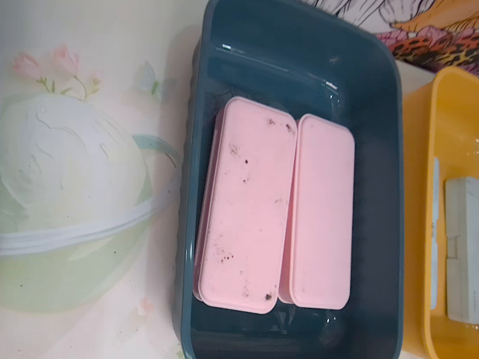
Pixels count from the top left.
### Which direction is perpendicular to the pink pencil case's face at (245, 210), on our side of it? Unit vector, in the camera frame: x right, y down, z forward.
x=0.52, y=-0.20, z=-0.83

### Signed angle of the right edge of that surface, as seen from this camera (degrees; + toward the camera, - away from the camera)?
-33

